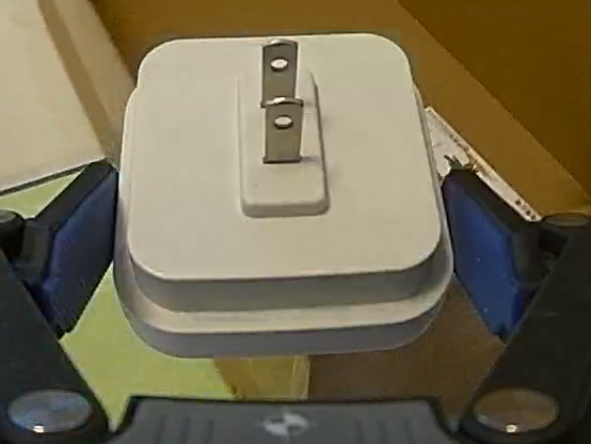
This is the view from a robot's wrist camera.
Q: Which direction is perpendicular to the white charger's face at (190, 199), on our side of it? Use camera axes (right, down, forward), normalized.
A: [0.02, -0.50, -0.87]
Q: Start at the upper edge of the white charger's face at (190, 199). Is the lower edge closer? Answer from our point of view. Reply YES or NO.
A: YES
